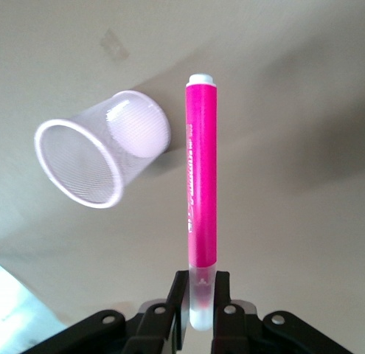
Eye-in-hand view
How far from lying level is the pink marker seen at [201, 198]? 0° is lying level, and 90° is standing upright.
19 degrees
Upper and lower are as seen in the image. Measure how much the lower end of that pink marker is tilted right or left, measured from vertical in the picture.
Right by 1 degree
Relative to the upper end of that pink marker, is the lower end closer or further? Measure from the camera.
Further
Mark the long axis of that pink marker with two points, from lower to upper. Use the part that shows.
[203, 330] and [199, 74]
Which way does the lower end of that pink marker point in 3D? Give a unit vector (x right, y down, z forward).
[0.03, 0.97, 0.23]
